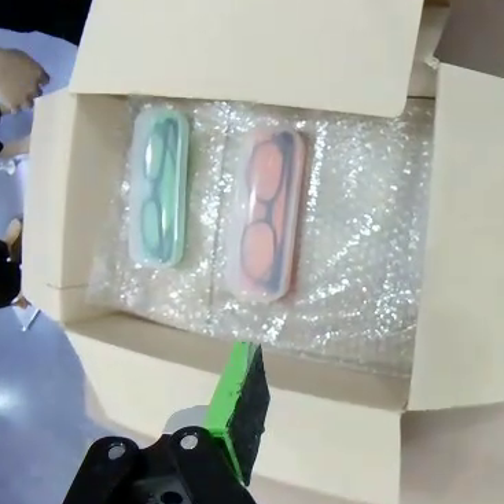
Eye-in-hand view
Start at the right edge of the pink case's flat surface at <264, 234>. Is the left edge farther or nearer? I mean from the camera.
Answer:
farther
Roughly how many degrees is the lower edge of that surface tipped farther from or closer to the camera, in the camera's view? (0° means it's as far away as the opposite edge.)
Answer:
1° farther
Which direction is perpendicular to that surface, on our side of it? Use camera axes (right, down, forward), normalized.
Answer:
(-0.48, 0.05, -0.87)
